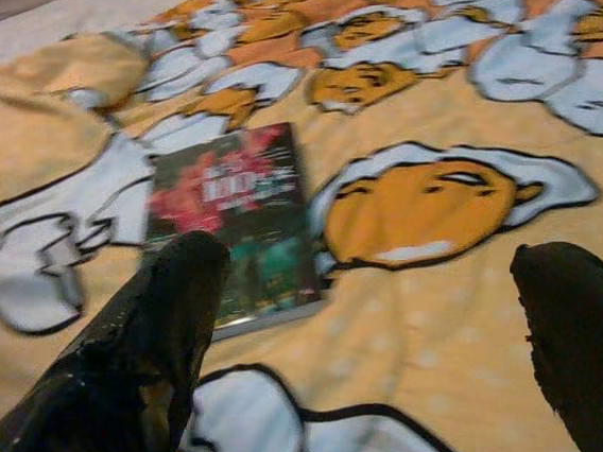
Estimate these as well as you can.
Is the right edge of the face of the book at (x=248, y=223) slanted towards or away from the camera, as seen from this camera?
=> towards the camera
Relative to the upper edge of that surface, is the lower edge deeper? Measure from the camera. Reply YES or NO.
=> NO
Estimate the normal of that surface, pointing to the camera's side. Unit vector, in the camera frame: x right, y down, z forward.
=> [-0.26, -0.61, -0.75]
